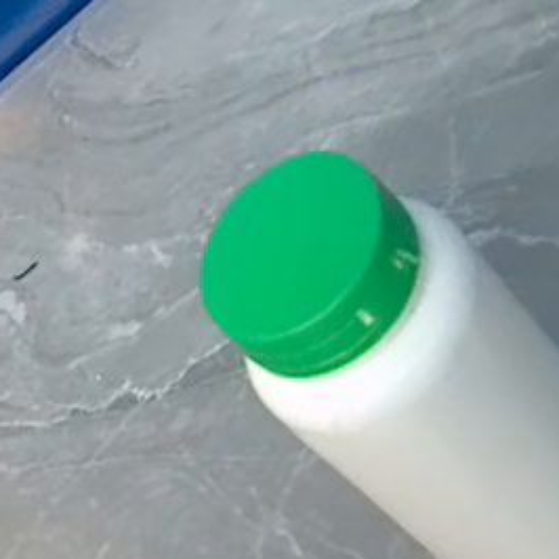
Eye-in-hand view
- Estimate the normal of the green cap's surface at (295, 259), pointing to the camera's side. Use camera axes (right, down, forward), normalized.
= (-0.53, -0.45, -0.72)
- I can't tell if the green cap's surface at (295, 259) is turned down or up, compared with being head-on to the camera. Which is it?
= up
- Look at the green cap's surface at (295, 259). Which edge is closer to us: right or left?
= right
